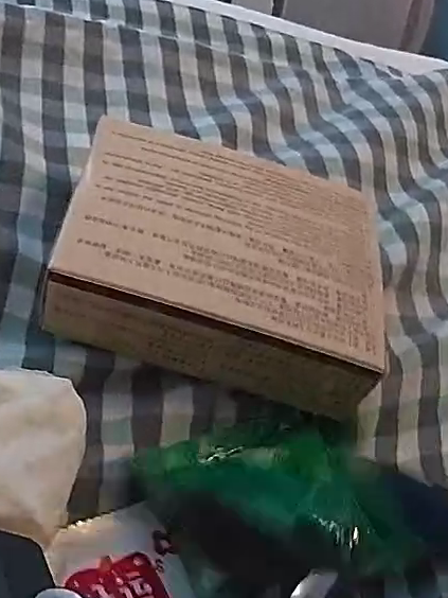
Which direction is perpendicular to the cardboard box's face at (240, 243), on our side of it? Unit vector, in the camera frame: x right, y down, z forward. x=0.28, y=-0.58, z=-0.77
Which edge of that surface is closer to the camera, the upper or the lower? Lower
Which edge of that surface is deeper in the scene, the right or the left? Right
